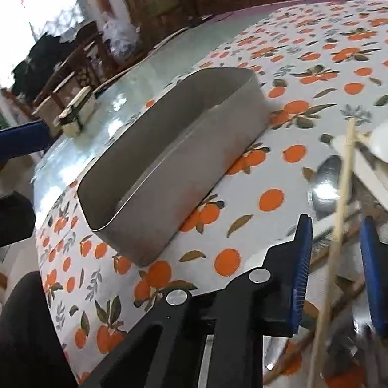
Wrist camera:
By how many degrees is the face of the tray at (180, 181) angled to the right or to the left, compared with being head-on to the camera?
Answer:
right by 31 degrees
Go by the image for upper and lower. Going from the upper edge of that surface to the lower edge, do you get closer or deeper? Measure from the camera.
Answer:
deeper
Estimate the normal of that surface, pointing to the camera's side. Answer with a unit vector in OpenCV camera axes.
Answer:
(0.54, 0.32, -0.78)
